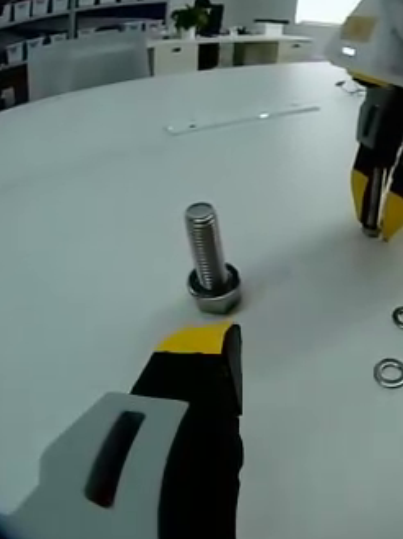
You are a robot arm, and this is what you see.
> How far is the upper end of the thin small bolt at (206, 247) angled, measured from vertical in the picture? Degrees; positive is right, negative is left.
-12
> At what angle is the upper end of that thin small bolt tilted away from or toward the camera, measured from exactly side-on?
Toward by 33°.
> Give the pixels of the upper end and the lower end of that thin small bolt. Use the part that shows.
(198, 203) and (217, 292)
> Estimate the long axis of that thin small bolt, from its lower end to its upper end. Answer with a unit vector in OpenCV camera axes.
[-0.19, -0.79, -0.59]
